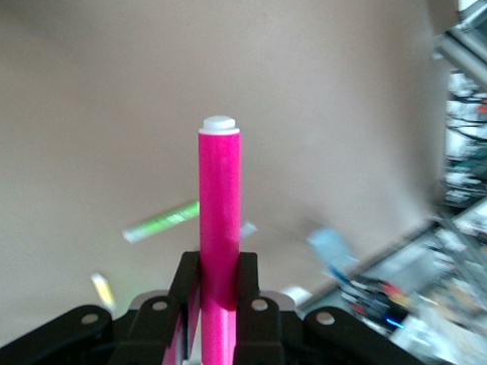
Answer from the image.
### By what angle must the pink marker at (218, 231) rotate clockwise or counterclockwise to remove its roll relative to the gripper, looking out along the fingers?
turn it CCW by 2 deg

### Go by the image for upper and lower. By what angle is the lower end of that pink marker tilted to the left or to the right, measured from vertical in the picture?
0 deg

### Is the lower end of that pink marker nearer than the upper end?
no

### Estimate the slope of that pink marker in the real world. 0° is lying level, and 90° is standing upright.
33 deg

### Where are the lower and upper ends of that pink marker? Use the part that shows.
(218, 364) and (218, 116)

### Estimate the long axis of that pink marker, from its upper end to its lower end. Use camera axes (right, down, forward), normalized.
x=-0.02, y=0.93, z=0.37

